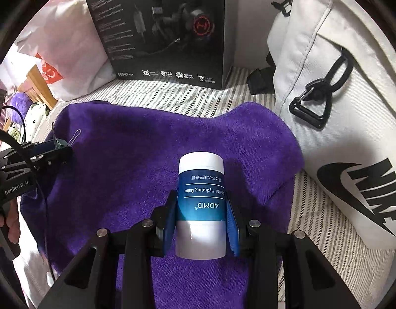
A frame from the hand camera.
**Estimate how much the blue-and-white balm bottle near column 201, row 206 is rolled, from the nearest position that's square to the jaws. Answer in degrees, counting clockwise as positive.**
-2

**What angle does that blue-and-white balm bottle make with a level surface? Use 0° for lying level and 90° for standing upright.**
0°

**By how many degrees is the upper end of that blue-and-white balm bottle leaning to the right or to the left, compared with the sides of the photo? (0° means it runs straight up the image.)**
2° to the left

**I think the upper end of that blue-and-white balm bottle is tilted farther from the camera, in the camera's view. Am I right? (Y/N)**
Y

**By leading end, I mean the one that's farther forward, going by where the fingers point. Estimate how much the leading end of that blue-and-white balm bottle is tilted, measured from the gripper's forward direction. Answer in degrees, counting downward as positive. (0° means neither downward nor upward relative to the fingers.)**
-47

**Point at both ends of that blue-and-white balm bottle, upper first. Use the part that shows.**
column 199, row 152 and column 202, row 259

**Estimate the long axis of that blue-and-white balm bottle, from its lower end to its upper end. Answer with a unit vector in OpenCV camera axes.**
(-0.02, -0.87, 0.49)

